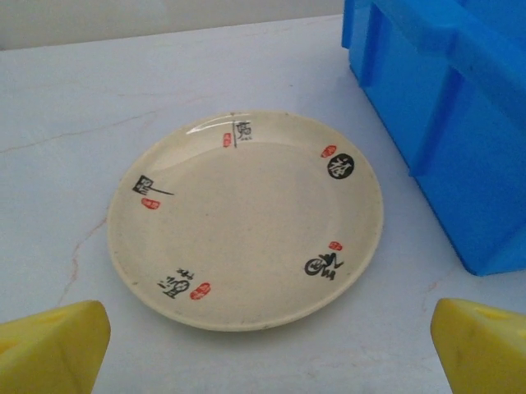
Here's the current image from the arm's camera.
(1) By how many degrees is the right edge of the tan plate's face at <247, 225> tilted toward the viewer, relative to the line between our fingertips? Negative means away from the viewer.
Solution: 2
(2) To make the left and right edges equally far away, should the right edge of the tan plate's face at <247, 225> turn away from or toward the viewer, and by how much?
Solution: turn it 7° away from the viewer
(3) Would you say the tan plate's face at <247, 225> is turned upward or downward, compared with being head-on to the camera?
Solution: up
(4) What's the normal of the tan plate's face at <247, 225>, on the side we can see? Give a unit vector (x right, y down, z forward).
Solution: (-0.07, -0.64, -0.77)
